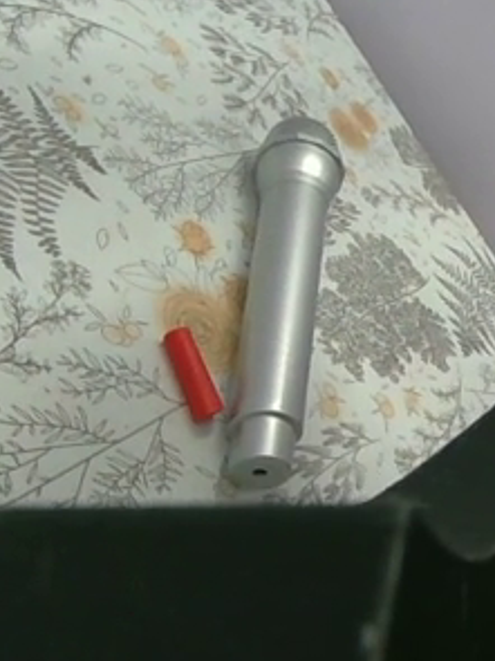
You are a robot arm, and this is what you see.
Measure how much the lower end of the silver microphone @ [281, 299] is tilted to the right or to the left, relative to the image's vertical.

To the left by 8 deg.

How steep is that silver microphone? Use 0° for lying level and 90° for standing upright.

3 deg.

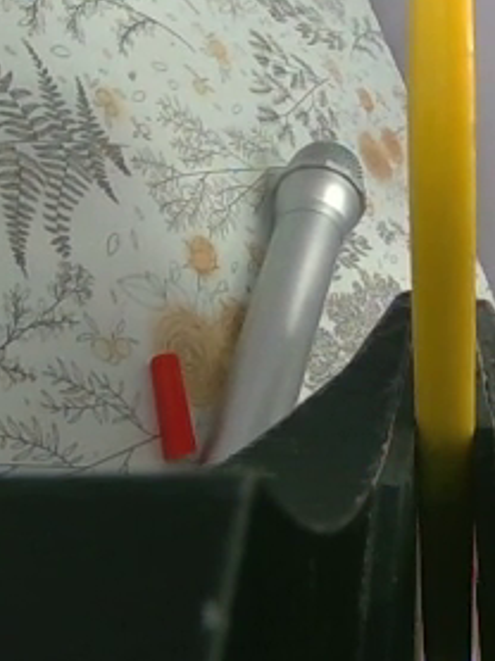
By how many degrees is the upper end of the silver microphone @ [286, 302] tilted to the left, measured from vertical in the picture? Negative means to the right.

-17

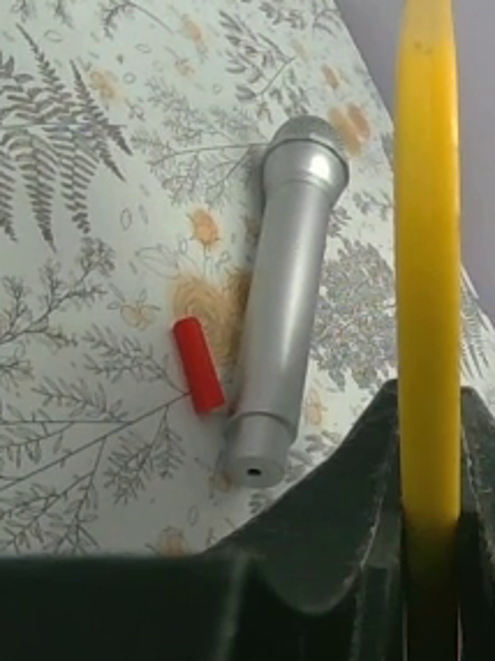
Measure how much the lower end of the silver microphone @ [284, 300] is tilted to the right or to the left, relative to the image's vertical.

To the left by 9 deg.

